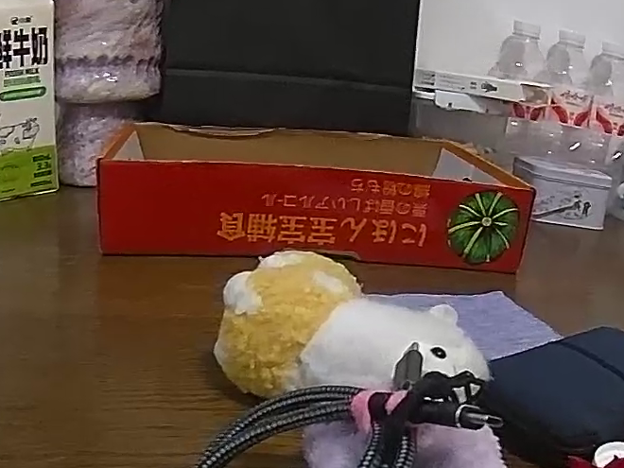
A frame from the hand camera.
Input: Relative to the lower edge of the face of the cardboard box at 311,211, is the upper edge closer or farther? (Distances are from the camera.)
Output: Closer.
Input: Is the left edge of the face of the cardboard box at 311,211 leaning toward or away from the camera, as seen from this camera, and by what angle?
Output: Toward by 8 degrees.
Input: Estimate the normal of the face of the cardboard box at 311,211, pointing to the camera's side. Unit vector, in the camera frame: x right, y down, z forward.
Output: [0.13, 0.32, -0.94]
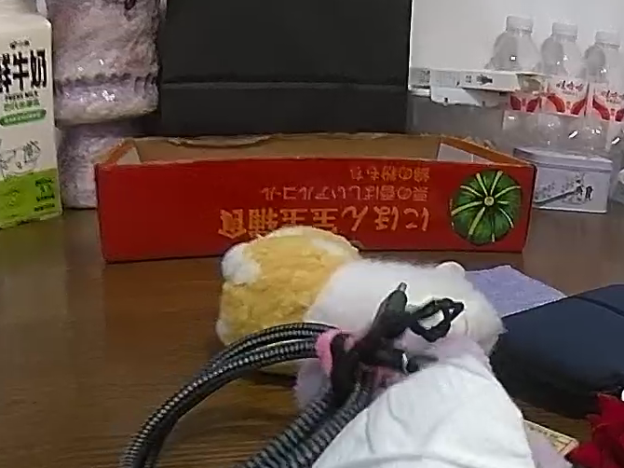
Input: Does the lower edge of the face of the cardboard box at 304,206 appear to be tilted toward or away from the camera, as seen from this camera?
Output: Away.
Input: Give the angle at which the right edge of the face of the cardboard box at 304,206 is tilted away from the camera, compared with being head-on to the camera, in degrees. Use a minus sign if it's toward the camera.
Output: 8
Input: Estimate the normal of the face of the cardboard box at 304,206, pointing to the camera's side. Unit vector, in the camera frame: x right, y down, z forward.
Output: [0.14, 0.27, -0.95]
